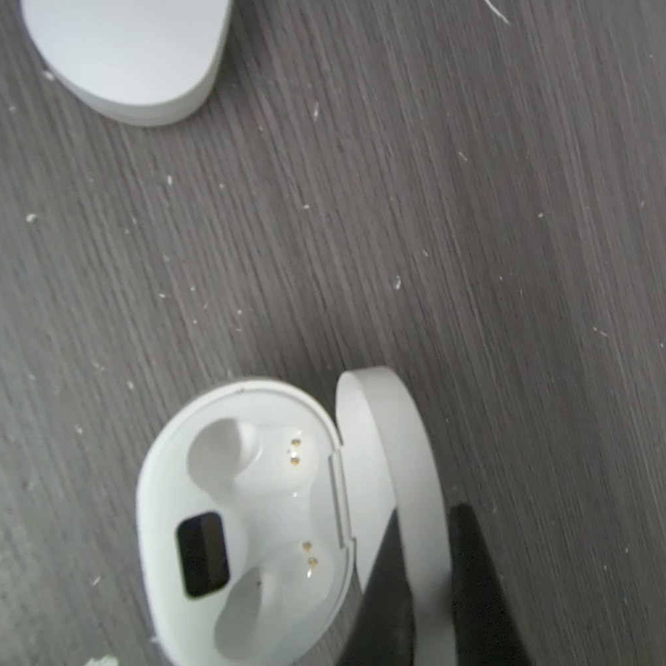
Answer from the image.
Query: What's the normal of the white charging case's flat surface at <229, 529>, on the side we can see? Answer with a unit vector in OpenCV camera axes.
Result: (0.20, 0.00, -0.98)
